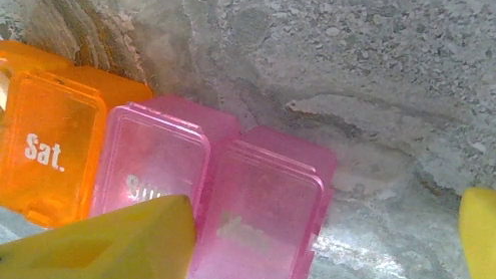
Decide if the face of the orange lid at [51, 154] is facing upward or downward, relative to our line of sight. Down.
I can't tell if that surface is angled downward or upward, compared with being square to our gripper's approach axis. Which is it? Up.
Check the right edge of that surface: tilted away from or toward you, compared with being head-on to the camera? Toward.
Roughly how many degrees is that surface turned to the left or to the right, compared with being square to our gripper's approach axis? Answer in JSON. {"direction": "left", "degrees": 12}
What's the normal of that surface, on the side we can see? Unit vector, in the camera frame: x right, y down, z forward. [-0.37, 0.23, -0.90]
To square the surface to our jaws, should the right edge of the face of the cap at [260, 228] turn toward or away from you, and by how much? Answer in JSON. {"turn": "away", "degrees": 12}
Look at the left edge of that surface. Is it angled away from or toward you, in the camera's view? Away.
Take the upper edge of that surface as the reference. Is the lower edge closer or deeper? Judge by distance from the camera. Deeper.
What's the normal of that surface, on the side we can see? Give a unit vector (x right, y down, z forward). [-0.39, 0.24, -0.89]
